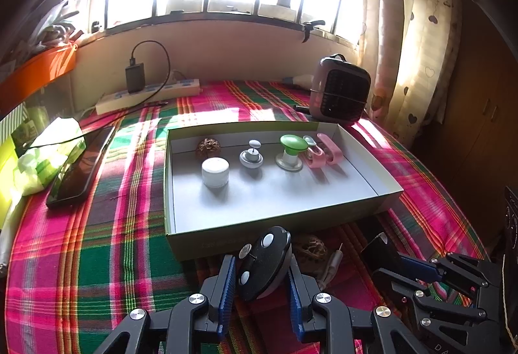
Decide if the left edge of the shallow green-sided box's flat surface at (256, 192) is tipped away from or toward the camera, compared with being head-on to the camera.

Toward the camera.

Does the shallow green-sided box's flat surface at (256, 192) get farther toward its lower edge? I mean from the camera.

No.

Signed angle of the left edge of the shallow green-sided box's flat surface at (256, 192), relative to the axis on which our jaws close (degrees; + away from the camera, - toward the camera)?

-7

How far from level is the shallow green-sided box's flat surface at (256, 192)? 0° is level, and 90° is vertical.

1 deg.

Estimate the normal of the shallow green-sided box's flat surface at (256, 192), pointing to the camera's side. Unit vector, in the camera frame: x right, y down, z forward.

x=0.14, y=-0.75, z=-0.65

